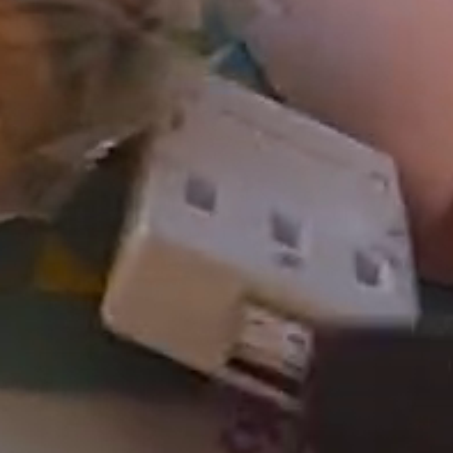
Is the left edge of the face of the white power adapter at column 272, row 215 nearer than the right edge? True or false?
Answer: true
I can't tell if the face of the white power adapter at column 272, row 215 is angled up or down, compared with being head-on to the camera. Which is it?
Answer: up
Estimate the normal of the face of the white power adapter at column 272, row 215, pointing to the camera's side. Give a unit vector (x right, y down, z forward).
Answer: x=0.37, y=-0.80, z=-0.47
